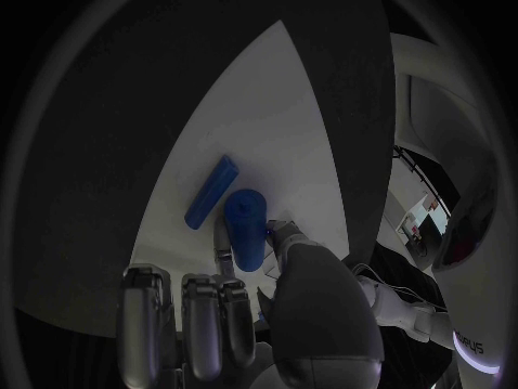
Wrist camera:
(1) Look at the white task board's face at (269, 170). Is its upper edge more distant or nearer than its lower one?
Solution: nearer
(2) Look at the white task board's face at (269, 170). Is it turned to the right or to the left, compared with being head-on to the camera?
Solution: right
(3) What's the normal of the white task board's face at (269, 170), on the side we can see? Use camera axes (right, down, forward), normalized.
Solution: x=0.33, y=0.58, z=-0.74
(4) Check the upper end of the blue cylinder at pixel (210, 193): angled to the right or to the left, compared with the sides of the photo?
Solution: right
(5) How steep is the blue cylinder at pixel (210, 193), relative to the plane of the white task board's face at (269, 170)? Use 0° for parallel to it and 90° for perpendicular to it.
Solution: 0 degrees
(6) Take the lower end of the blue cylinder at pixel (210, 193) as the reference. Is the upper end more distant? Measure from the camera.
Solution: no
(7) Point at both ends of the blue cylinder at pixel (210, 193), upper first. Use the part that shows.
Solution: (232, 162) and (189, 225)
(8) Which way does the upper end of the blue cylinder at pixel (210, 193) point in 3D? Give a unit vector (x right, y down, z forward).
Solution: x=0.73, y=-0.66, z=-0.18
